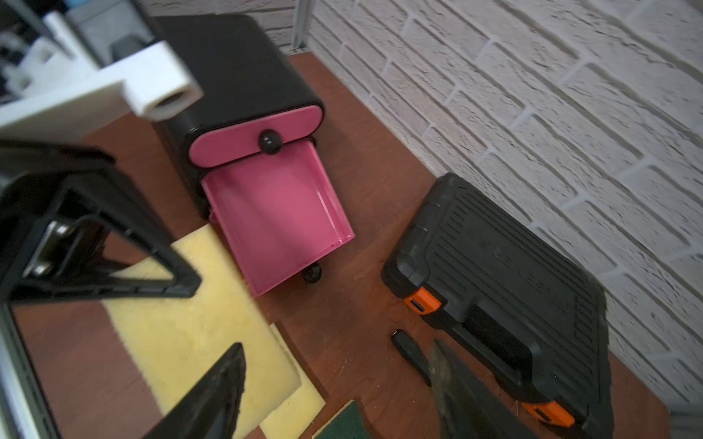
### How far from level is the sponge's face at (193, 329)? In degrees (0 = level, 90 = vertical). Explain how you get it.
Normal (right, down, forward): (0.16, -0.43, -0.89)
Up: (0.33, -0.49, -0.81)
Result: 11°

